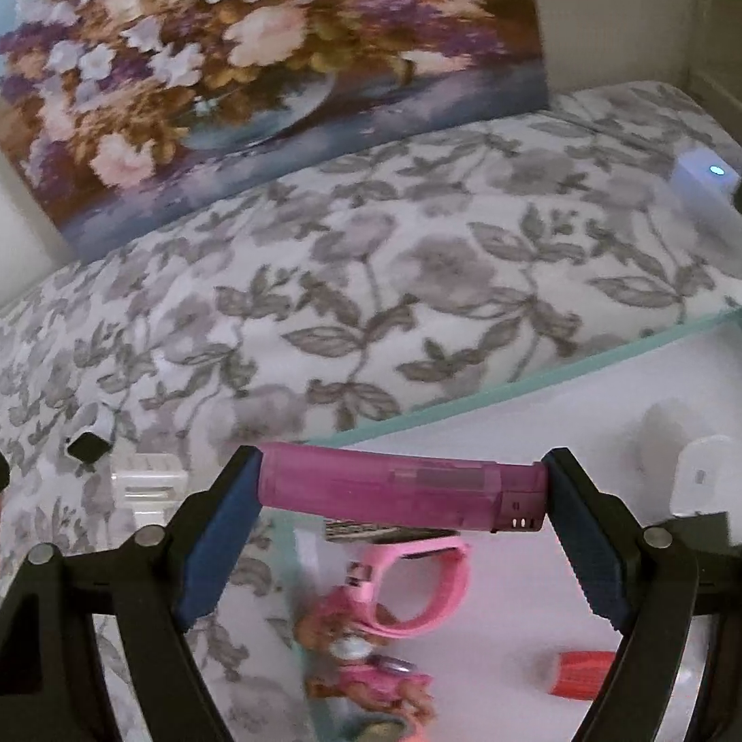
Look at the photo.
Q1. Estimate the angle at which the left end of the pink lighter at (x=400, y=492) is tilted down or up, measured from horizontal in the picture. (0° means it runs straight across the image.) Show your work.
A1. Ends: left (x=255, y=468); right (x=546, y=503)
Result: up by 7°

